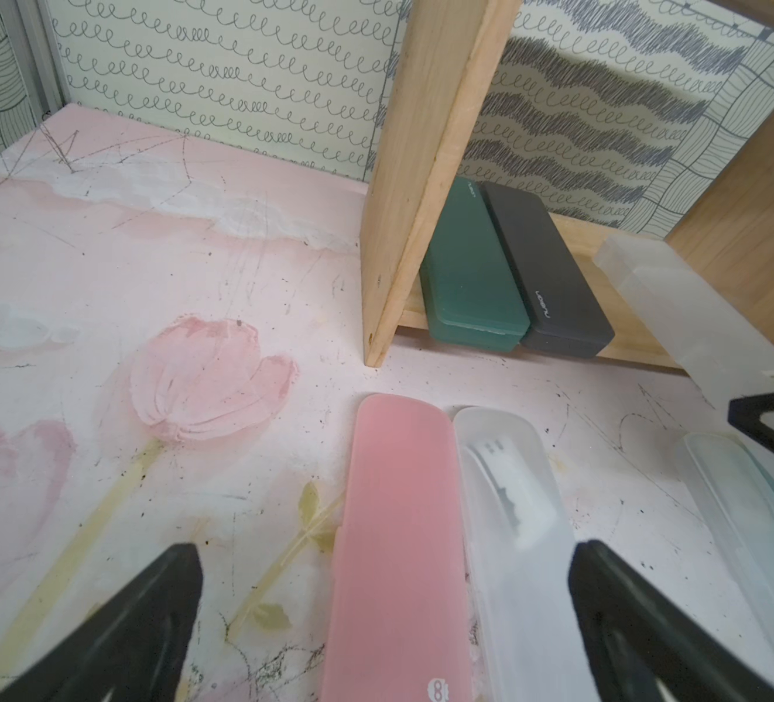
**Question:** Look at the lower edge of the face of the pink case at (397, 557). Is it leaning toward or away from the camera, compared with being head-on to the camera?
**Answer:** toward the camera

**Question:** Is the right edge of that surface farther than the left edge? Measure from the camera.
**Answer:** yes

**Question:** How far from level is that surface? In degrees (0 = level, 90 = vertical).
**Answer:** 1 degree

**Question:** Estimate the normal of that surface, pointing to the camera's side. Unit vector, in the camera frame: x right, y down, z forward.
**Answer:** x=0.28, y=-0.65, z=-0.71

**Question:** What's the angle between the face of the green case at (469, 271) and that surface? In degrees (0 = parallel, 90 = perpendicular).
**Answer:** 3 degrees

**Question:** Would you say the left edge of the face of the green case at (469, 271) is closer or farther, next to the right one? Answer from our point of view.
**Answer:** closer

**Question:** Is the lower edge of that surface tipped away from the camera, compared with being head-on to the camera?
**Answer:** no

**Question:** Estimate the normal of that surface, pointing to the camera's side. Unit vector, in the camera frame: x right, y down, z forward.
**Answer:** x=0.25, y=-0.63, z=-0.74

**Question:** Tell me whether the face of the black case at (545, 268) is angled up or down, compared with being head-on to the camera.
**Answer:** up

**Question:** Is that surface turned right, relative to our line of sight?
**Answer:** yes

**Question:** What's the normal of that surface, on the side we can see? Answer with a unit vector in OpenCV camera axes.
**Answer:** x=0.25, y=-0.63, z=-0.73

